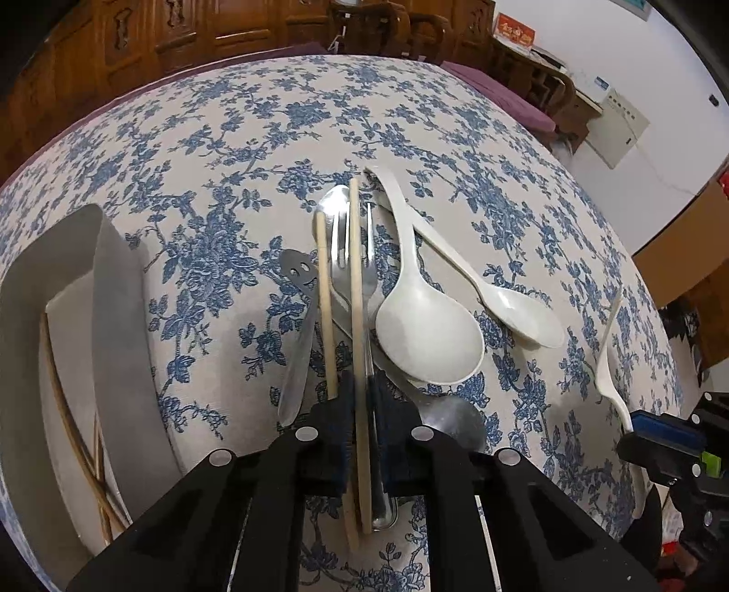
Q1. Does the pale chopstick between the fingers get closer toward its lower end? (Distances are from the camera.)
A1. yes

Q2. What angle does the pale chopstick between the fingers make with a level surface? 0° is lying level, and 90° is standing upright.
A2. 3°

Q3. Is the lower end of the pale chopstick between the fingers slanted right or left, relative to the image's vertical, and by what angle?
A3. right by 2°

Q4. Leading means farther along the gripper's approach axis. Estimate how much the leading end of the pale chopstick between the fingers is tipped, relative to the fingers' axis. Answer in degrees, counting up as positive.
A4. 54

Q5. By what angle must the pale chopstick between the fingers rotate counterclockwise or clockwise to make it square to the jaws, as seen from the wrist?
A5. turn it clockwise by 3°

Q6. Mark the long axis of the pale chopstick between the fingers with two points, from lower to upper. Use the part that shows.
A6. (367,533) and (352,177)

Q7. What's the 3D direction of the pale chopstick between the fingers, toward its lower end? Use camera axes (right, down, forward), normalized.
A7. x=0.04, y=0.92, z=-0.40

